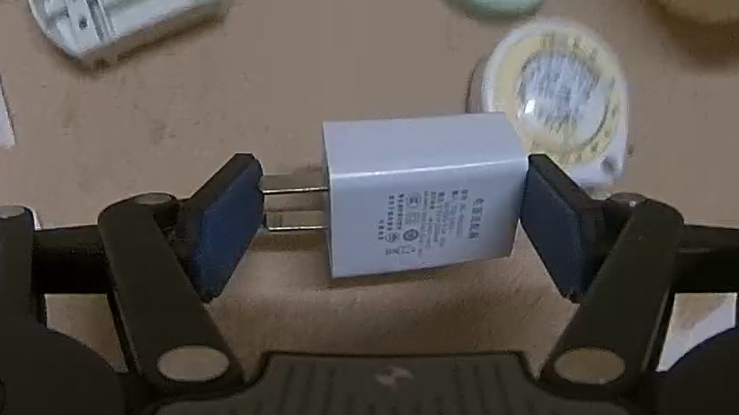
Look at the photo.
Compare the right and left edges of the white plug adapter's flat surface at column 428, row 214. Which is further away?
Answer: the right edge
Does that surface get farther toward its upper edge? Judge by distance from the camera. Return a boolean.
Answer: false
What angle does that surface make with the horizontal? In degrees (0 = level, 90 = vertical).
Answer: 41 degrees
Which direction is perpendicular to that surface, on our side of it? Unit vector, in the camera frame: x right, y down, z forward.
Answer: [0.09, 0.60, -0.79]
